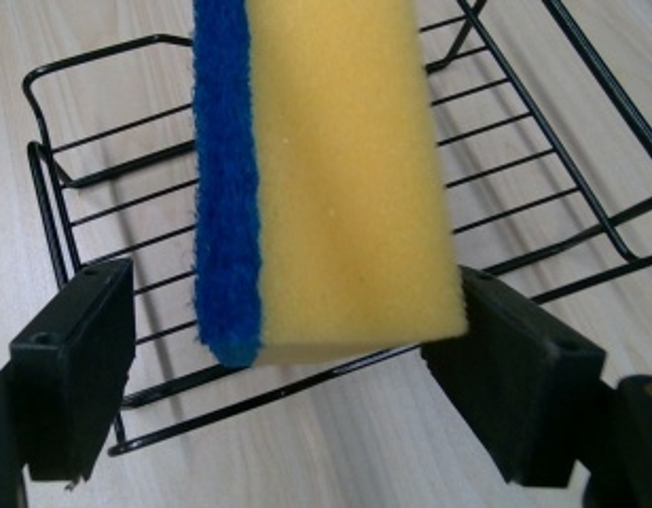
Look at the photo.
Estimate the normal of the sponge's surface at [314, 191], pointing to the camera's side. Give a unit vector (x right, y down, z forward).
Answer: [0.17, -0.28, -0.94]
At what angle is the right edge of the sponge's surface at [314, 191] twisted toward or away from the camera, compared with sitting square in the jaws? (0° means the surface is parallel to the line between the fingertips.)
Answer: 1 degree toward the camera
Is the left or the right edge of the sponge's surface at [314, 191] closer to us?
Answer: The left edge
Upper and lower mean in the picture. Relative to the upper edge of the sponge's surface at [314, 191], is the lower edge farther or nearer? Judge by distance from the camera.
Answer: Nearer
